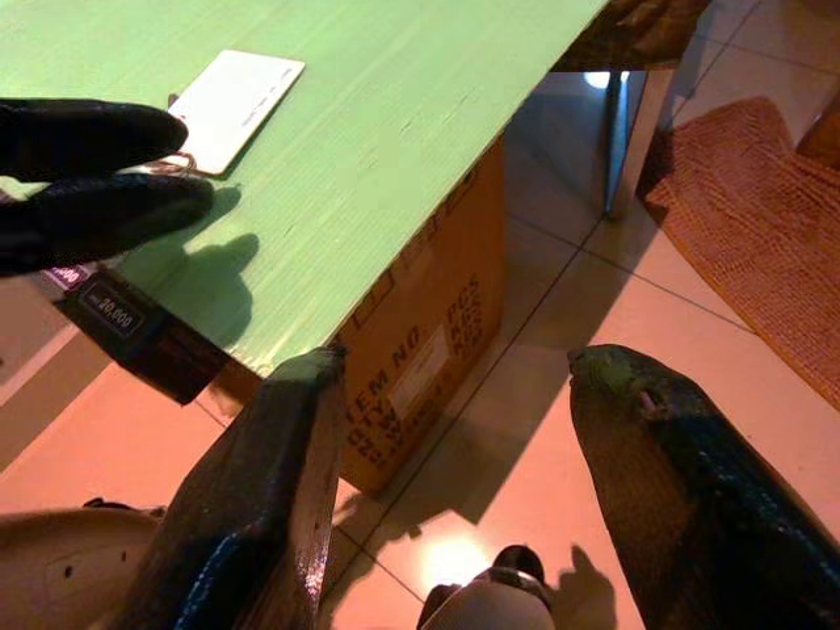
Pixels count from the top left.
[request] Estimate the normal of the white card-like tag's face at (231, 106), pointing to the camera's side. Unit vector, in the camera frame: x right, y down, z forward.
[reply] (-0.11, -0.46, -0.88)
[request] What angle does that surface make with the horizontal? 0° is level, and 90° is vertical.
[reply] 2 deg
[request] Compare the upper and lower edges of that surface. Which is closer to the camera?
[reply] lower
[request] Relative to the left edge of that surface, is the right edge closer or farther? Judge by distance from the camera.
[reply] closer
